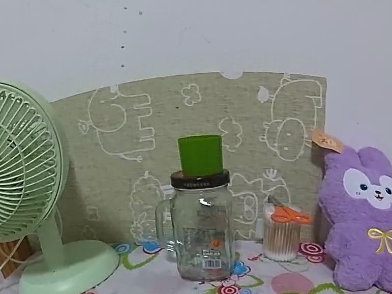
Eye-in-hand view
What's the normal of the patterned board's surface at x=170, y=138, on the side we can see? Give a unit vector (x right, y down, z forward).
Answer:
(-0.13, 0.11, -0.99)
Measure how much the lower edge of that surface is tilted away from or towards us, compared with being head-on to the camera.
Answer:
away from us by 5 degrees
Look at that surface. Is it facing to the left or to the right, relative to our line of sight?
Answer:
to the left
